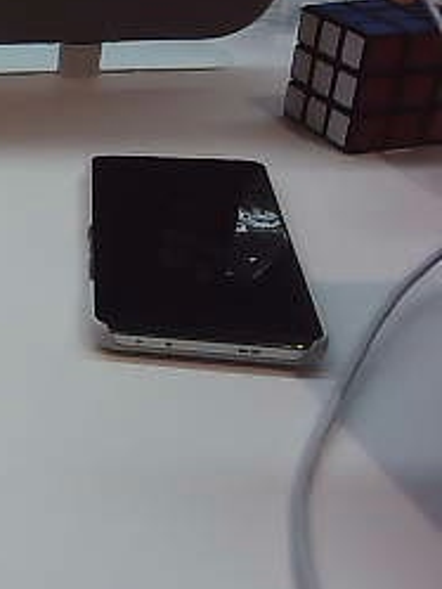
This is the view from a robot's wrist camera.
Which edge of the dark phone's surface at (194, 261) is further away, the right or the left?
the right edge
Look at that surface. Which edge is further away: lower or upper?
the upper edge
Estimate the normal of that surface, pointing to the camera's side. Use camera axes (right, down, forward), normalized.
x=0.14, y=-0.86, z=-0.49
